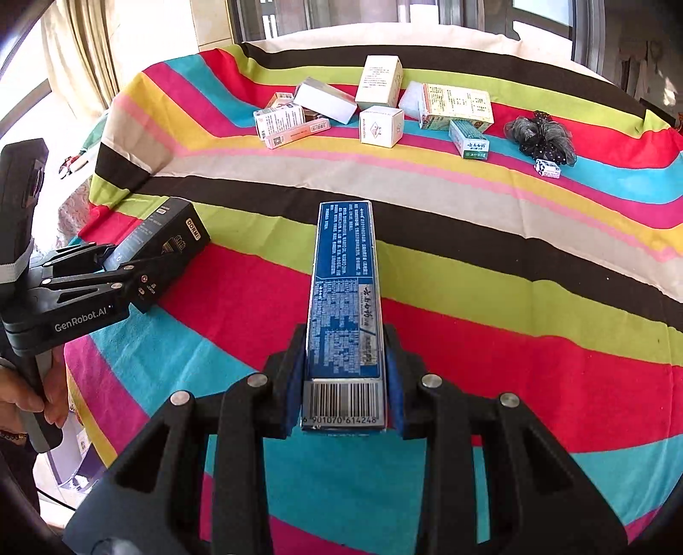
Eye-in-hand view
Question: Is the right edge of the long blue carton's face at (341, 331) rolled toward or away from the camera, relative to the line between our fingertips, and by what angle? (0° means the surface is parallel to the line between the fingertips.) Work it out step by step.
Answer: Normal (right, down, forward): x=-0.08, y=-0.59, z=-0.81
Line between the fingertips: x=1.00, y=0.00, z=-0.01
Result: 4° toward

